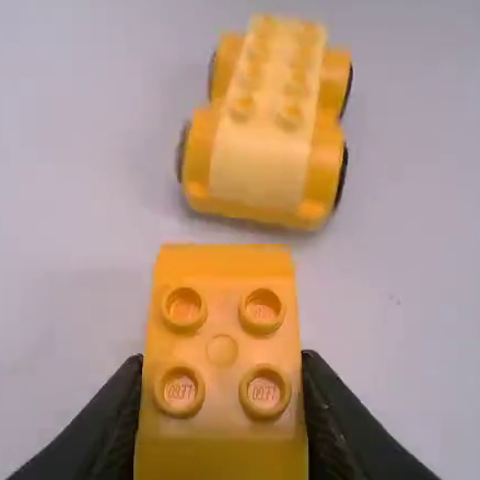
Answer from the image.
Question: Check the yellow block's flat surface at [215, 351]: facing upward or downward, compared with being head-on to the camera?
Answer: Up.

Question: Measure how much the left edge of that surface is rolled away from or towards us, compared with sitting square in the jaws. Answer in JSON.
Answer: {"direction": "away", "degrees": 1}

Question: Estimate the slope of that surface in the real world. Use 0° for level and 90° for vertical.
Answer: 6 degrees.

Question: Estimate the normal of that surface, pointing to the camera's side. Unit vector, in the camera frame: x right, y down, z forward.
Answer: (0.02, -0.40, -0.92)

